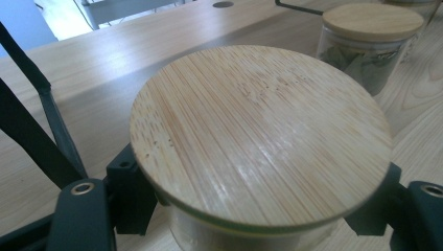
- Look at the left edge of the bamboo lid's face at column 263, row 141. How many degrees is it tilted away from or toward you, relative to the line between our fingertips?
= 1 degree away
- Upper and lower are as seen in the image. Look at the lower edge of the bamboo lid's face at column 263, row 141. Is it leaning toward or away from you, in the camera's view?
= toward
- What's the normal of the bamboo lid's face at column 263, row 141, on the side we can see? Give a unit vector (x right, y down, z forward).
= (-0.01, -0.69, -0.72)
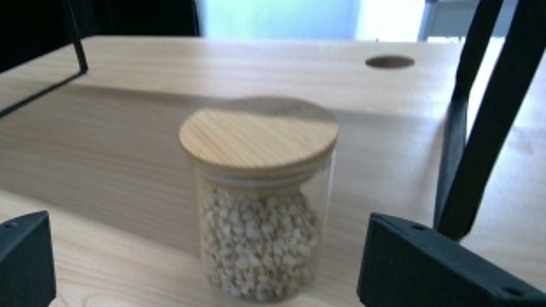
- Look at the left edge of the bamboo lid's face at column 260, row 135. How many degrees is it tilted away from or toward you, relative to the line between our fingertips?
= 8 degrees away
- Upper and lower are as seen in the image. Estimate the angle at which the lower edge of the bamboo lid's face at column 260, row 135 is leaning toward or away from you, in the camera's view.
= 63 degrees toward
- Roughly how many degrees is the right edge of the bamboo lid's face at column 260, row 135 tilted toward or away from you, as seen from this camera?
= 2 degrees toward
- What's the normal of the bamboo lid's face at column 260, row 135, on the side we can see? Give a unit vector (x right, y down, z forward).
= (0.01, -0.87, -0.50)
